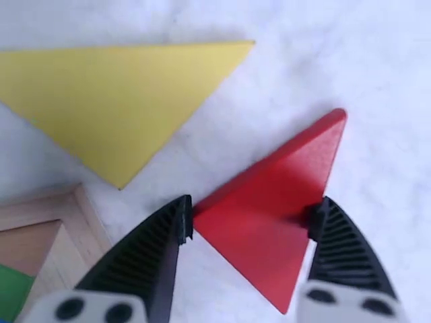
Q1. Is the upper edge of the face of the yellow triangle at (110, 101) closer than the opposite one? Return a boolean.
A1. true

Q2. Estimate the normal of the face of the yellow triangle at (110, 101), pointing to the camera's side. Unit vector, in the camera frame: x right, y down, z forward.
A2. [-0.04, 0.40, -0.92]

